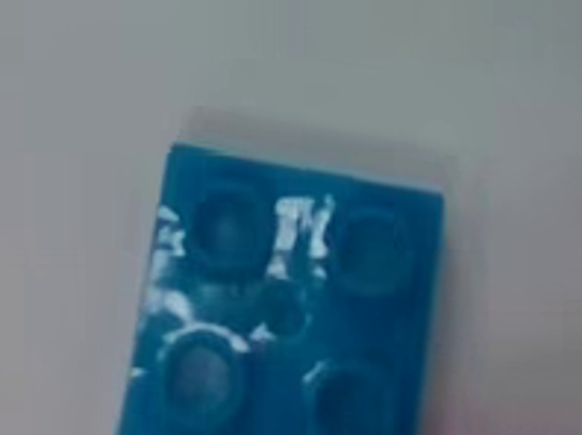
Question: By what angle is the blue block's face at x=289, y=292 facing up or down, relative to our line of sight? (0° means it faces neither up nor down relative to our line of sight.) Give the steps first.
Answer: Normal (right, down, forward): (0.04, -0.09, -0.99)
Result: 3° up

